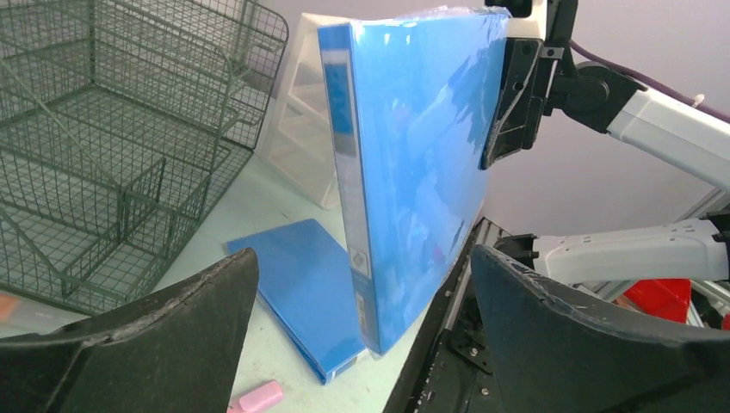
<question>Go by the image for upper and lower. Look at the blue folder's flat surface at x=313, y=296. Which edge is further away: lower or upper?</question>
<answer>The upper edge</answer>
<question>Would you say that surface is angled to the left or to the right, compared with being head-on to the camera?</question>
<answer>To the right</answer>
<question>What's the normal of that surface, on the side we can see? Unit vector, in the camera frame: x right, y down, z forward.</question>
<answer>(0.35, -0.77, -0.53)</answer>
